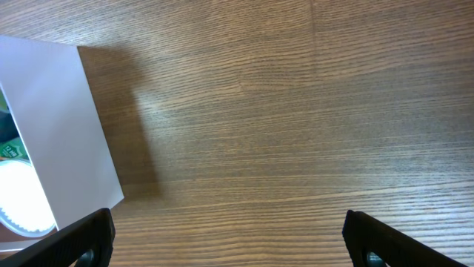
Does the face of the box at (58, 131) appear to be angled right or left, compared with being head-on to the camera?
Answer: right
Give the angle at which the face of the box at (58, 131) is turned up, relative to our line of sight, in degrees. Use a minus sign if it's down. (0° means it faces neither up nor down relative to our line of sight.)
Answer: 13
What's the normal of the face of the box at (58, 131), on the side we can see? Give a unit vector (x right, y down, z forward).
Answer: (0.97, -0.17, -0.17)
